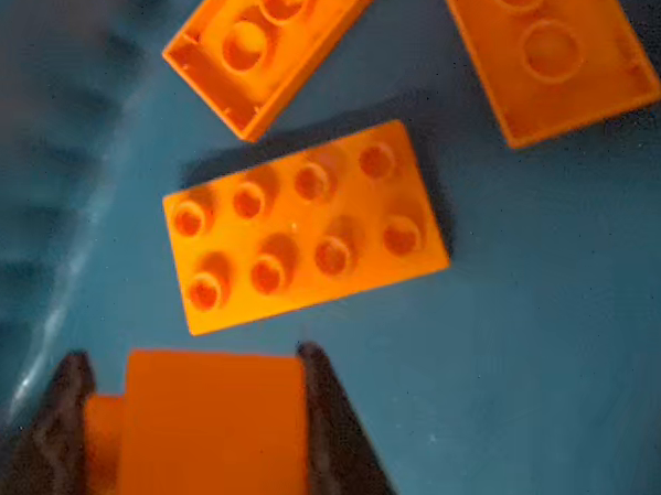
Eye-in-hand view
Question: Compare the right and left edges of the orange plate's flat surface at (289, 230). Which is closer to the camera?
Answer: the right edge

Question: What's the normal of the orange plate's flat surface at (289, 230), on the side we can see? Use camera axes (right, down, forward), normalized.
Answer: x=-0.21, y=0.03, z=-0.98

